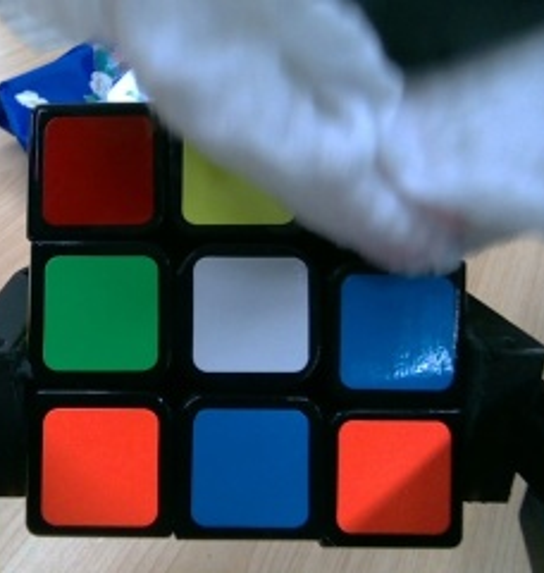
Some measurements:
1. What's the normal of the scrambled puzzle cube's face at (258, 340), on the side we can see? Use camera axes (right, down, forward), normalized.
[0.17, 0.01, -0.98]
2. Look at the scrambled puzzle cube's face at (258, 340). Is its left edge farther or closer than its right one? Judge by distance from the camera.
closer
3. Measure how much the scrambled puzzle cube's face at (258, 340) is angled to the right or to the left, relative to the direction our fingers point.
1 degree left
